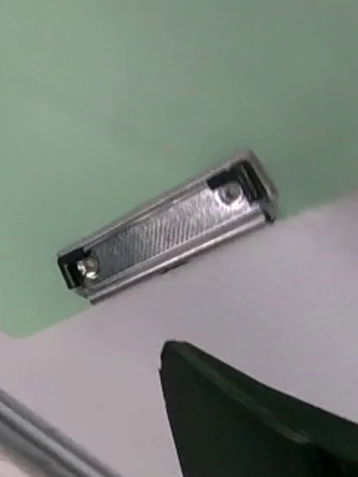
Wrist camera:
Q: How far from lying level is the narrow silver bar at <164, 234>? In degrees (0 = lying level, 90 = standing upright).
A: 0 degrees
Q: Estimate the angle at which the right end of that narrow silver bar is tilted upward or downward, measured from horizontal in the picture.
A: Up by 25 degrees
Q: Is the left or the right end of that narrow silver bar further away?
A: Left
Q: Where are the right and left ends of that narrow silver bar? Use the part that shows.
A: <272, 184> and <65, 280>
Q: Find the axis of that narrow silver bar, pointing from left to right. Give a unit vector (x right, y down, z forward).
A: [0.85, -0.39, -0.35]
